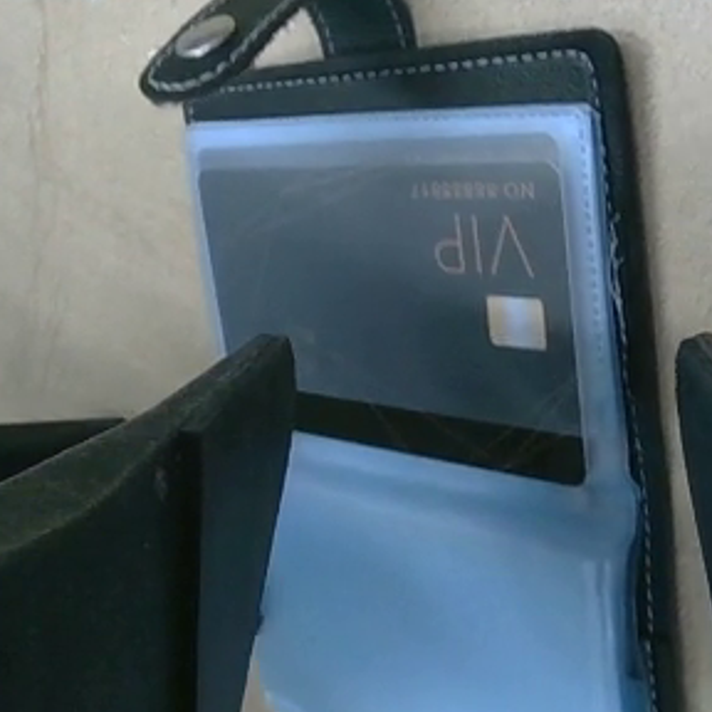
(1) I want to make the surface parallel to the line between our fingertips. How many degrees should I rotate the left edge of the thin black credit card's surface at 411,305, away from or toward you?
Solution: Turn it 34 degrees toward me.
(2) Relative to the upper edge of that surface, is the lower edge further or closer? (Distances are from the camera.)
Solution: Further.
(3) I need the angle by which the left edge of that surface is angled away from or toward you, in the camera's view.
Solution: 40 degrees away.
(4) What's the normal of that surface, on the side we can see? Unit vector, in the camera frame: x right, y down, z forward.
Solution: (-0.66, 0.30, -0.69)
